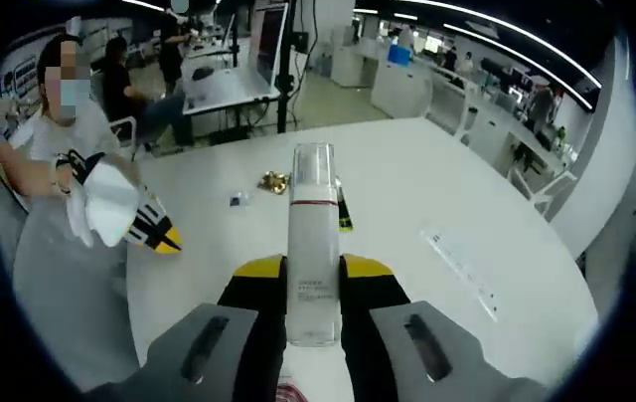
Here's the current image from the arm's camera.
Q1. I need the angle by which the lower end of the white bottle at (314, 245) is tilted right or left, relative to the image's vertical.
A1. left by 1°

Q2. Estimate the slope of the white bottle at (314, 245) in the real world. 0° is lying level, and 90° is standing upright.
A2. 25°

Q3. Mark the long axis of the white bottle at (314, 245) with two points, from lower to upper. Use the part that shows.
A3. (311, 345) and (316, 143)

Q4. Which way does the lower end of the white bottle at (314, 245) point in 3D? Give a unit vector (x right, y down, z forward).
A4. (-0.02, 0.95, -0.31)

